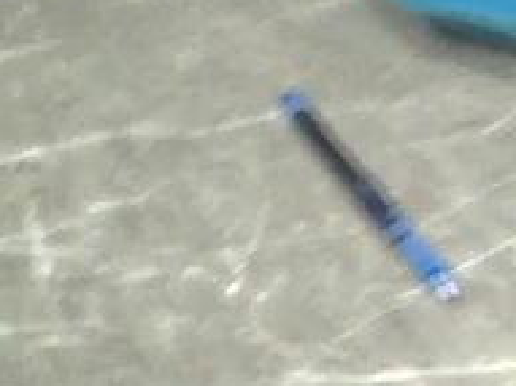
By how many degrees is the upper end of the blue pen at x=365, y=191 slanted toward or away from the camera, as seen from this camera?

Away from the camera by 40°.

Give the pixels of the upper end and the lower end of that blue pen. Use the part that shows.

x=282, y=94 and x=455, y=296

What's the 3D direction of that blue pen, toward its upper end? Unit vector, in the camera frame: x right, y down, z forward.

(-0.40, -0.63, 0.67)

